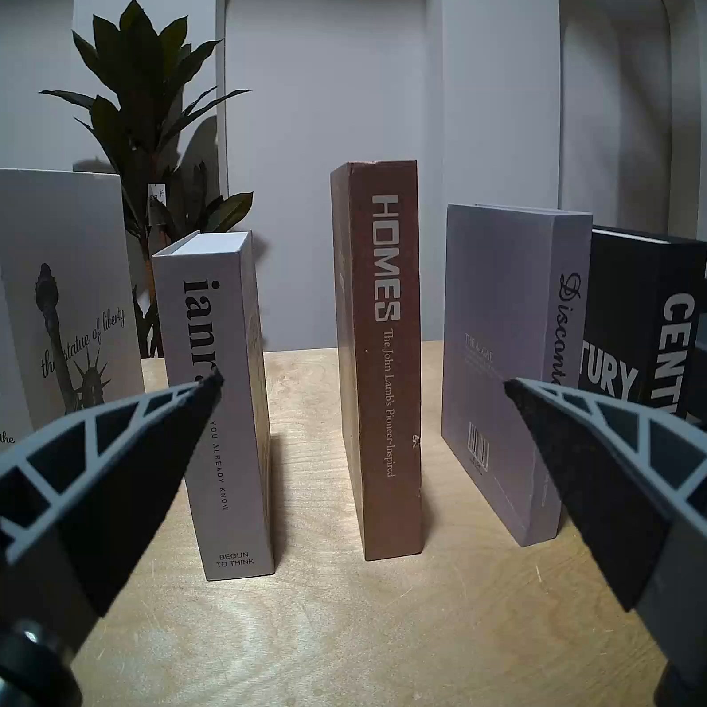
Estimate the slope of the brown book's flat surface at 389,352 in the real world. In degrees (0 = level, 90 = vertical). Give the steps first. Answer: Normal (right, down, forward): (0.11, 0.37, -0.92)
Up: (-0.03, -0.93, -0.37)
Result: 90°
